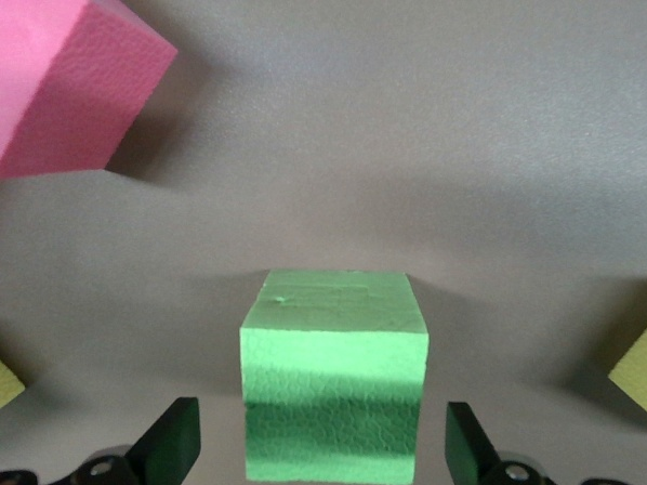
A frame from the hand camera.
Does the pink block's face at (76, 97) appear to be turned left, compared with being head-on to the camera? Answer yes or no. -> No
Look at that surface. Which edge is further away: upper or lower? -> The lower edge
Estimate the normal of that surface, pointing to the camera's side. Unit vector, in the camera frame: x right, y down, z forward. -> (0.78, 0.61, 0.09)
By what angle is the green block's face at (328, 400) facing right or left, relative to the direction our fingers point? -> 0 deg
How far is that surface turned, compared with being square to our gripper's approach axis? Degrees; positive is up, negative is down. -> -9
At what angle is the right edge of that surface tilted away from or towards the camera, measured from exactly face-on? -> Towards the camera by 3 deg
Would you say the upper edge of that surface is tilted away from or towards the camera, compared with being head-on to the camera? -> Towards the camera
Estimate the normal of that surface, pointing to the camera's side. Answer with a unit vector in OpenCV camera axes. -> (-0.06, 0.19, -0.98)
